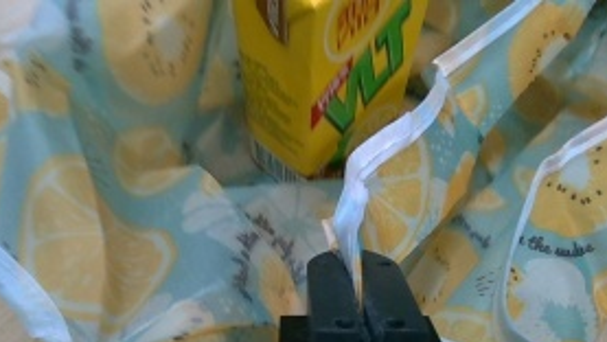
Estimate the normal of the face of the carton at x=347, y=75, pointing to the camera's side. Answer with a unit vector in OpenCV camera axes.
(0.72, 0.54, -0.43)
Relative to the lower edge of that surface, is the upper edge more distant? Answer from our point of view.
nope
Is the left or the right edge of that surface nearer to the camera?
left
